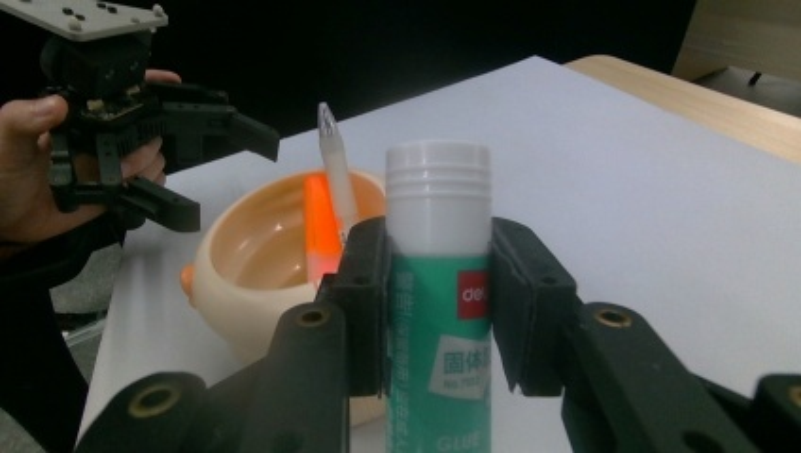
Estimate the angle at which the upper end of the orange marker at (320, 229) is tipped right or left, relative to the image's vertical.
5 degrees left

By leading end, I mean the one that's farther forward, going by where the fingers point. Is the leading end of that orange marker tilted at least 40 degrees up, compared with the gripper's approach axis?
Yes

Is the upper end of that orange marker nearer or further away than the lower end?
Further away

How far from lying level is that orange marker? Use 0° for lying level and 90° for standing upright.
35 degrees

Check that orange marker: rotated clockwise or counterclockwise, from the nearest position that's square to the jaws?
Counterclockwise

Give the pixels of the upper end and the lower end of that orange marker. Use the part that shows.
(315, 174) and (325, 285)

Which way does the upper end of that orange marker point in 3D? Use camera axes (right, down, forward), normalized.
[-0.14, -0.96, 0.25]

